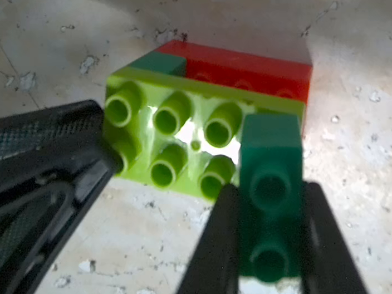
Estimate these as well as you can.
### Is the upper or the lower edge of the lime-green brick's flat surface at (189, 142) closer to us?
Upper.

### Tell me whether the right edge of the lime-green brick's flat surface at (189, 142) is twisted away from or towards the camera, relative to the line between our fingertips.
Towards.

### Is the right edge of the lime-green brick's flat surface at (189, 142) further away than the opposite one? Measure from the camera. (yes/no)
No.

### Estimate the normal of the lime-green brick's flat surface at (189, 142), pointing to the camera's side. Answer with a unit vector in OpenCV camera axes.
(-0.30, 0.44, -0.85)

